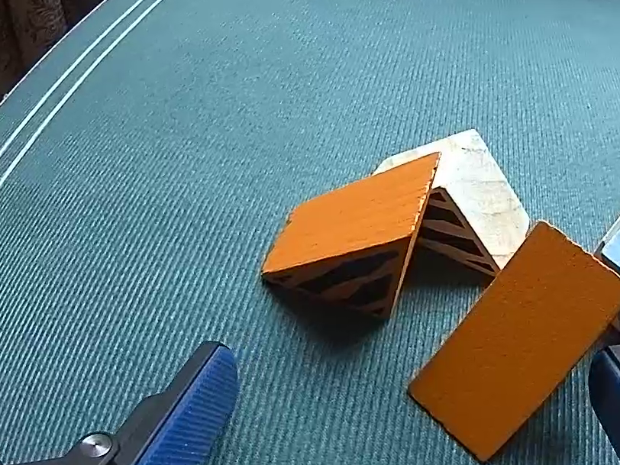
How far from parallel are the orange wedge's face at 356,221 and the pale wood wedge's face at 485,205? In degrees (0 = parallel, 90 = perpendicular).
88°.
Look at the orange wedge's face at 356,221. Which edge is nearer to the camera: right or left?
The right edge.
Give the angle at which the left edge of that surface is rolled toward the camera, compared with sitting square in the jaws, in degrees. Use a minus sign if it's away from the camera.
-36
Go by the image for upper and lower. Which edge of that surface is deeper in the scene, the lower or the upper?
The upper edge.
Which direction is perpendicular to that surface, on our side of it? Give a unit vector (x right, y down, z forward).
x=-0.67, y=-0.63, z=-0.40
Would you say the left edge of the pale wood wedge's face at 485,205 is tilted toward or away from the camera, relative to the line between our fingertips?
Toward the camera.
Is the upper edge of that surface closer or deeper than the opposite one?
Deeper.
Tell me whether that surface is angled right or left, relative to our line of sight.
Right.
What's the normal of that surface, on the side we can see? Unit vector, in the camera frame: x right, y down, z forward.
x=0.58, y=-0.16, z=-0.80
